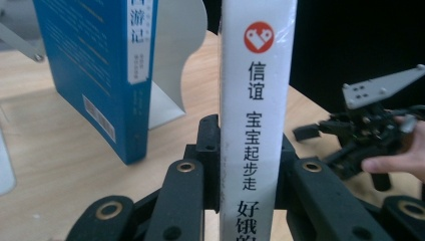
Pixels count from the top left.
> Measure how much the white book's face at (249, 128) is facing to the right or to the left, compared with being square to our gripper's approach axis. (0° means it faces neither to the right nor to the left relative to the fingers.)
2 degrees left.
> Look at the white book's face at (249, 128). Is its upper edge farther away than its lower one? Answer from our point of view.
No.
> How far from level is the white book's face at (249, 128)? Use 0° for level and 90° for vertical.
65 degrees.
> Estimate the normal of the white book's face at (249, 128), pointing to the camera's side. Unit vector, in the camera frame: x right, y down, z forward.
x=-0.04, y=0.30, z=-0.95
